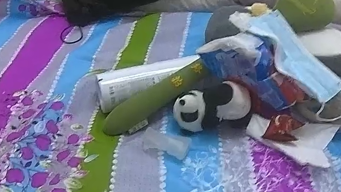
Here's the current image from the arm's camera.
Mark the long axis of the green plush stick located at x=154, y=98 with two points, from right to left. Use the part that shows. x=205, y=66 and x=102, y=131
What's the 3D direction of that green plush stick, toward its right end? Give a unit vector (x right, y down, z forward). [0.83, -0.51, 0.23]
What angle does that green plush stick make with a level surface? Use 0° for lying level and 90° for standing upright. 18°
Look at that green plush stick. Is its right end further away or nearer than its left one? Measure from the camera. Further away
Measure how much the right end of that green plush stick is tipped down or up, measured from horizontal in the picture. 32° up
